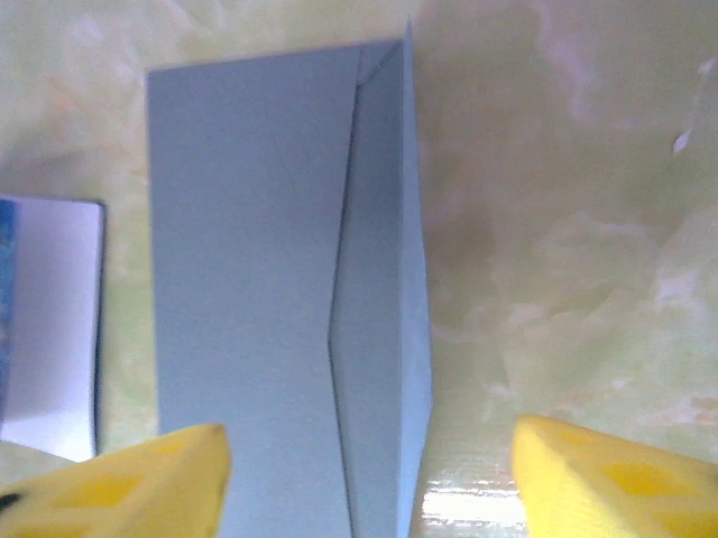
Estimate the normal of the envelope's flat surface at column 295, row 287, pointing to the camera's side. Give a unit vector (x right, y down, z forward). [-0.28, 0.06, -0.96]
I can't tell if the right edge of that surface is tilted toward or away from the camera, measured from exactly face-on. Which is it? Toward.
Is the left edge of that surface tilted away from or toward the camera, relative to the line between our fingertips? Away.
